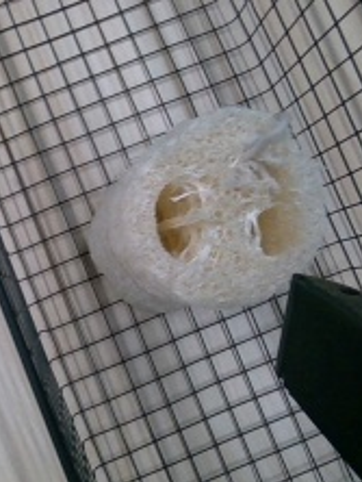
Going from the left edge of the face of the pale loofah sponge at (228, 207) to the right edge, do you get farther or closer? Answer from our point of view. farther
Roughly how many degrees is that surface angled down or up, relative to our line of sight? 2° down
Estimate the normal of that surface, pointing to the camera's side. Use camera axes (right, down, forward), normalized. (0.25, 0.10, -0.96)
